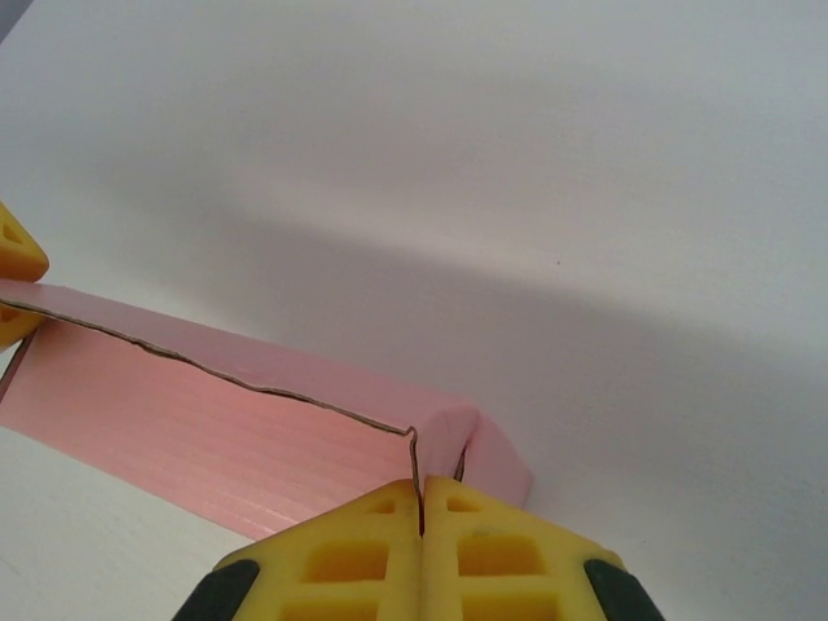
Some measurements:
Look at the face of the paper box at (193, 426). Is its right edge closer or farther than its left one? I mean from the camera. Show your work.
Normal (right, down, forward): (-0.35, -0.18, -0.92)
Result: closer
